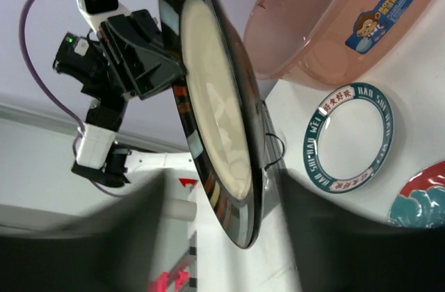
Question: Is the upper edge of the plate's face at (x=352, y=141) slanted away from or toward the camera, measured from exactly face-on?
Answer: away from the camera

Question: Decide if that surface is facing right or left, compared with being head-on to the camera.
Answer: left

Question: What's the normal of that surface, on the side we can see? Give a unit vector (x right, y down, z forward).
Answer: [-0.90, -0.24, -0.37]

